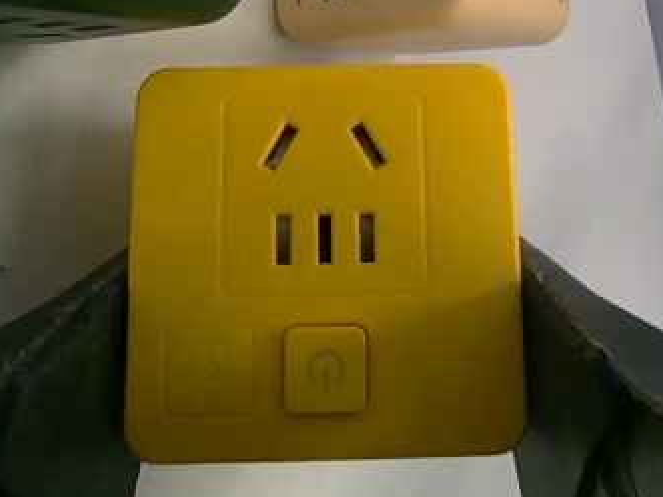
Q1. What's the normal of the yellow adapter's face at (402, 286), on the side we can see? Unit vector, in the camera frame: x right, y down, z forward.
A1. x=0.02, y=-0.01, z=-1.00

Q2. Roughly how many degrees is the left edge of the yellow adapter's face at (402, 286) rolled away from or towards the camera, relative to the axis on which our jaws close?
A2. 3° towards the camera

